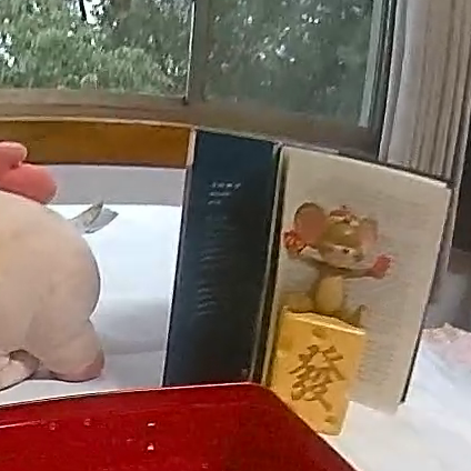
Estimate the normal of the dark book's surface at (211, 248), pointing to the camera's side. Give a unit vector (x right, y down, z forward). x=0.77, y=0.21, z=-0.60
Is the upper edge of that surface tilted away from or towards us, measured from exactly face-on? towards us
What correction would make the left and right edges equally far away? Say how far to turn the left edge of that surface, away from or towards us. turn it 51 deg away from us
